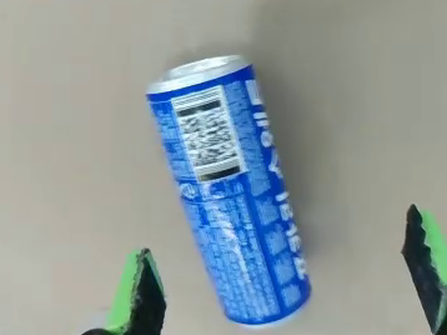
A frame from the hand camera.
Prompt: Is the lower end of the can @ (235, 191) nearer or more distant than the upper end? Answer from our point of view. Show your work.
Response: Ends: lower (270, 324); upper (202, 59)
Axis, upper to lower (right, down, forward): (0.23, 0.93, 0.29)
Result: more distant

